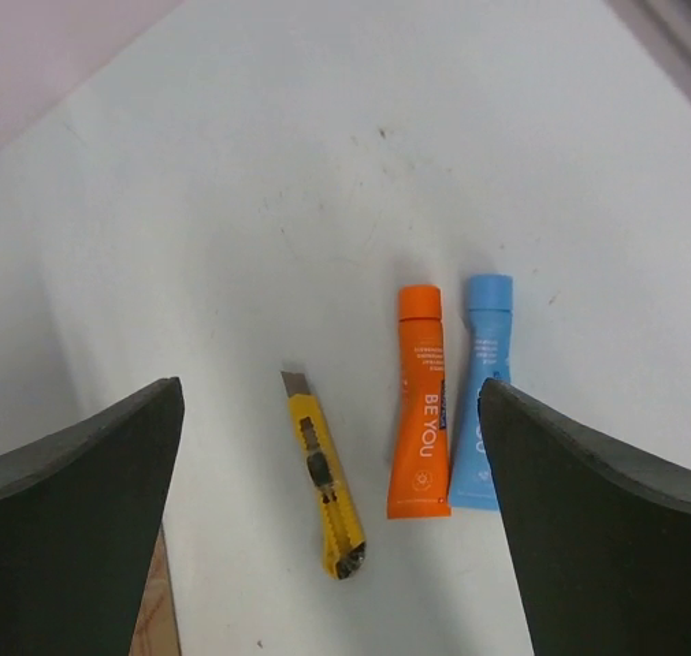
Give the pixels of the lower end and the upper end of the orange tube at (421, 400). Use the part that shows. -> (419, 520) and (423, 286)
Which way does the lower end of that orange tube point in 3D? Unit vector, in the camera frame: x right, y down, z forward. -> [-0.03, 0.99, -0.13]
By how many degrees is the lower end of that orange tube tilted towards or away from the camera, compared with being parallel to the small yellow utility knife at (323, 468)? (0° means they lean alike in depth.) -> 11 degrees away
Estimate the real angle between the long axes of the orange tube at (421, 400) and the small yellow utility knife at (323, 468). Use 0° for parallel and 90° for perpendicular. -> 25 degrees
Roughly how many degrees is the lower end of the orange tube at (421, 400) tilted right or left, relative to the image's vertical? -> 1 degree left
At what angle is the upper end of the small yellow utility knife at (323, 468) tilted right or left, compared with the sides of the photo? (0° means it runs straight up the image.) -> 18 degrees left
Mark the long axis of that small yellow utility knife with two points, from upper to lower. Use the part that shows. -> (292, 369) and (357, 574)
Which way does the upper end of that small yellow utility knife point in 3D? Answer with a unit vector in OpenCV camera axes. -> [-0.32, -0.88, 0.35]
